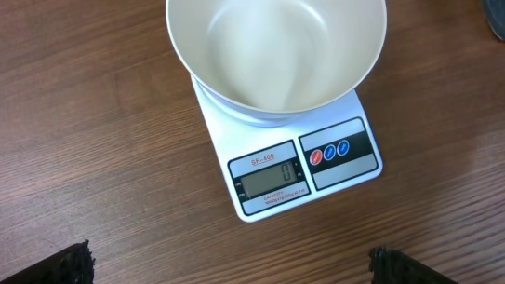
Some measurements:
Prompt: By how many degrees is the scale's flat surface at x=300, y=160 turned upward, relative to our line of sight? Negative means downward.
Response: 3

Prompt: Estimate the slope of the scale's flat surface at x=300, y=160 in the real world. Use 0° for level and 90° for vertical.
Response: 6°.

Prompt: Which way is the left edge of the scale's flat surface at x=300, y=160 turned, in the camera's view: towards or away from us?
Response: Towards.

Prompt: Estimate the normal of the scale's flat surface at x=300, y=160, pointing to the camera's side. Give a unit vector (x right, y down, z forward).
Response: x=0.10, y=-0.11, z=-0.99

